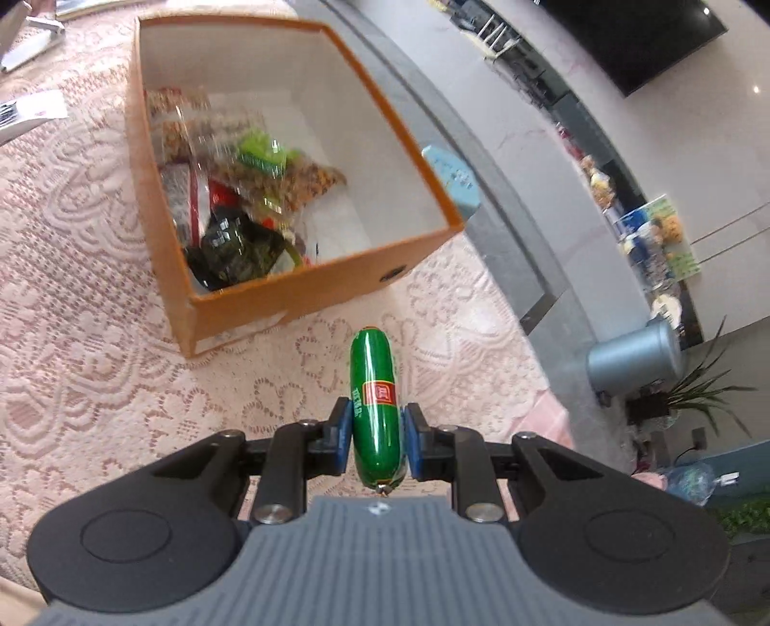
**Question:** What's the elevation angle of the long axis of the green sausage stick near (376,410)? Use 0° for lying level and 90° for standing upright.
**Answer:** 16 deg

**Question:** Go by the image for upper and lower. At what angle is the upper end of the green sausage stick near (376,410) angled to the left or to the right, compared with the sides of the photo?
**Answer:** 6 deg to the left

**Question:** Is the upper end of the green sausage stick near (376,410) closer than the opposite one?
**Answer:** no

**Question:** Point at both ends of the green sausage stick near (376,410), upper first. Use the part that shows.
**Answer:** (368,327) and (385,493)

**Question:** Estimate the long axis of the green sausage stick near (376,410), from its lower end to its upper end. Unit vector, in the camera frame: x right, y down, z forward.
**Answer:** x=-0.11, y=-0.79, z=0.61

